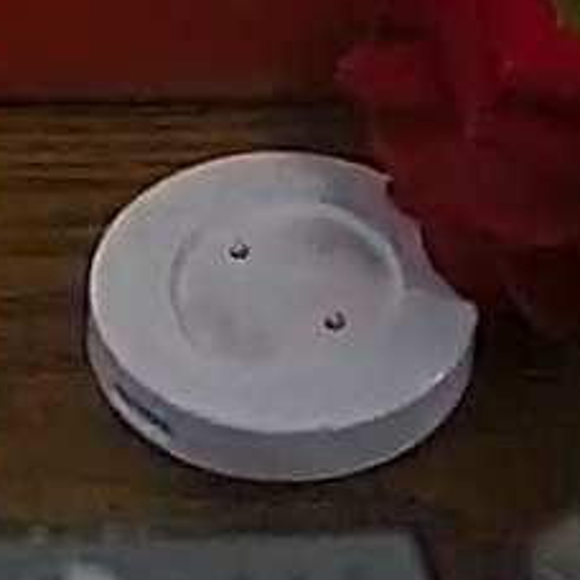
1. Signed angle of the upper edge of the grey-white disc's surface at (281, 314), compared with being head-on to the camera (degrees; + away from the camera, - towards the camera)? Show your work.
Normal (right, down, forward): (0.05, -0.66, -0.75)
Result: 41
